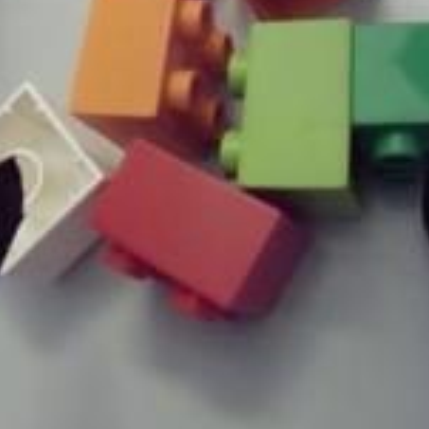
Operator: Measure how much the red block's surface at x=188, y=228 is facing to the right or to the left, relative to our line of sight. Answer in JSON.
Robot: {"direction": "left", "degrees": 19}
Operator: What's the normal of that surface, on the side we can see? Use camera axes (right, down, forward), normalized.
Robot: (-0.29, -0.17, -0.94)
